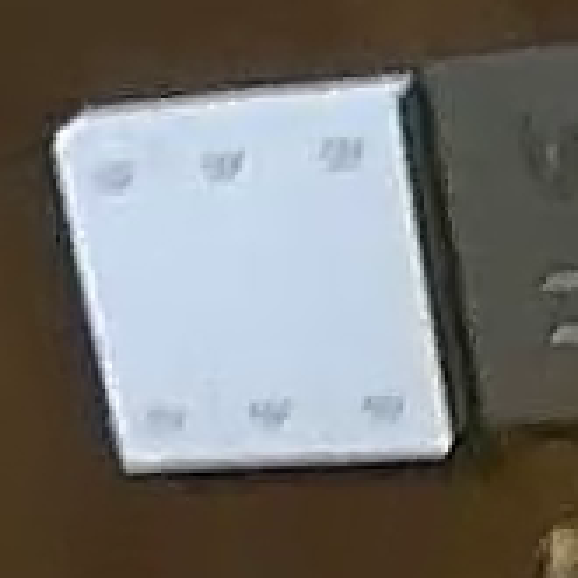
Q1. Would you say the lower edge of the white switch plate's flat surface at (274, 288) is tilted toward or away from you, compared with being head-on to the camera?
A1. Away from me.

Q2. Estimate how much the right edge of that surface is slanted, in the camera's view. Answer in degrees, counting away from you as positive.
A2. -23

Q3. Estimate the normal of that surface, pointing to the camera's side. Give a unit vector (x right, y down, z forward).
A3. x=-0.35, y=0.37, z=-0.86

